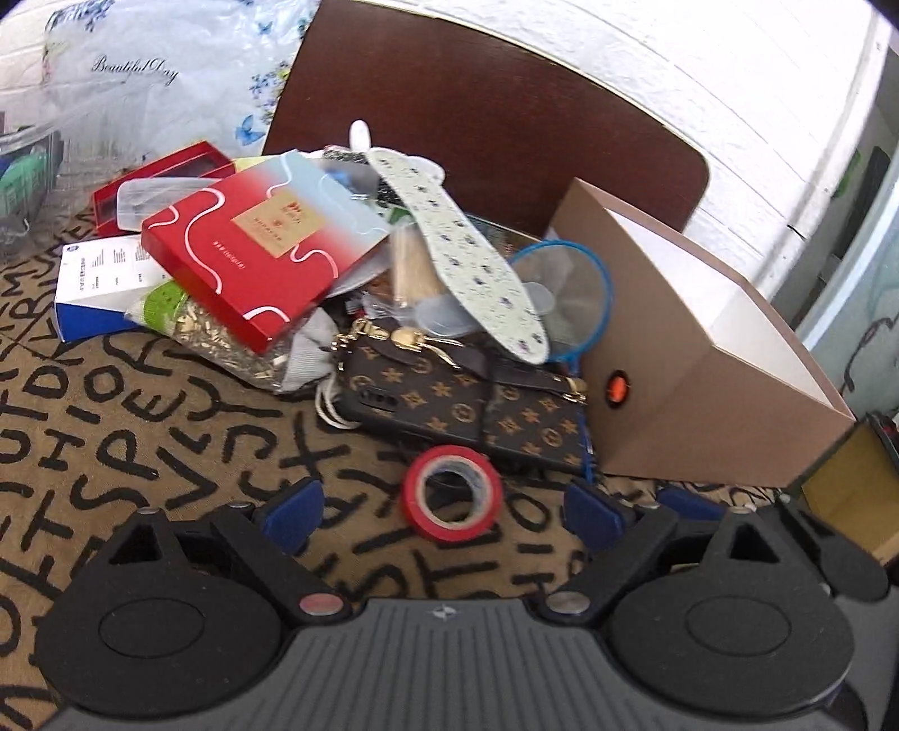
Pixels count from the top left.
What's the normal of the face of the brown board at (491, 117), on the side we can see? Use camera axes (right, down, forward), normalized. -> [-0.03, 0.59, -0.81]
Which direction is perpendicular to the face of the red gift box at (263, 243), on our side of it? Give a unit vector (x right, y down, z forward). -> [0.57, -0.47, -0.68]
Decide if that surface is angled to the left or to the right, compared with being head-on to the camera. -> right
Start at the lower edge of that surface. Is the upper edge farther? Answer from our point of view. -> yes
